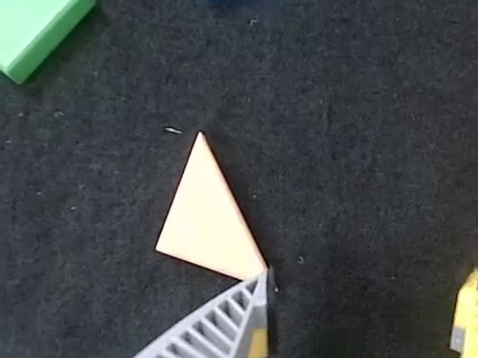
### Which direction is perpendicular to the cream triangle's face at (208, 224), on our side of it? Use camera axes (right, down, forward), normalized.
(-0.14, -0.24, -0.96)

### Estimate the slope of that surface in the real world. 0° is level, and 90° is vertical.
1 degree.

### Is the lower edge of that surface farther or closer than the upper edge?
Closer.

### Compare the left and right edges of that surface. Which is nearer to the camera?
Right.

